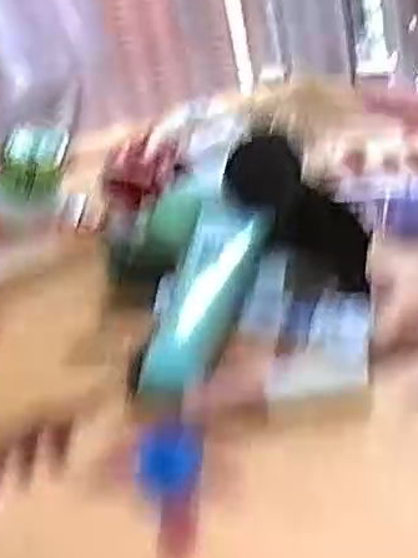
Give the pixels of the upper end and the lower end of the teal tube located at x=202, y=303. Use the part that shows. x=244, y=204 and x=161, y=403
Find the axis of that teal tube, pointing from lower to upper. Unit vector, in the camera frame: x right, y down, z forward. (0.29, -0.71, 0.63)
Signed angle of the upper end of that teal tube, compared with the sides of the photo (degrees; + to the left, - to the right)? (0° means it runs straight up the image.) -23
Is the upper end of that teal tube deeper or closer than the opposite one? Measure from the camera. deeper
